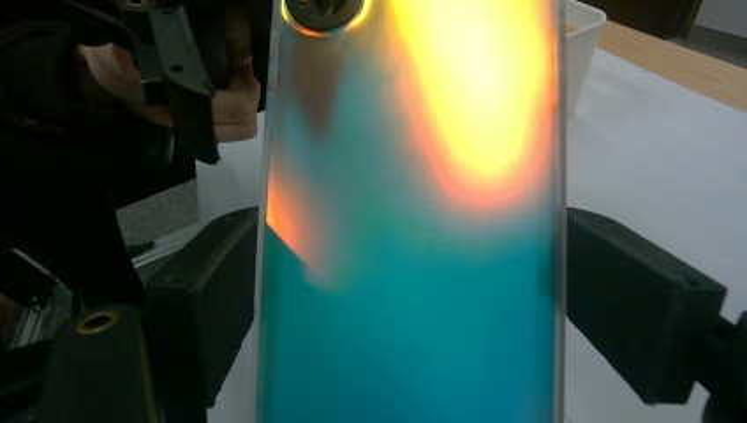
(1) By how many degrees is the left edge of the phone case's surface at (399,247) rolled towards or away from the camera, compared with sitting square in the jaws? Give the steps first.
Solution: Normal (right, down, forward): [-0.02, -0.03, -1.00]
Line between the fingertips: [1.00, 0.01, 0.01]
Result: 1° away
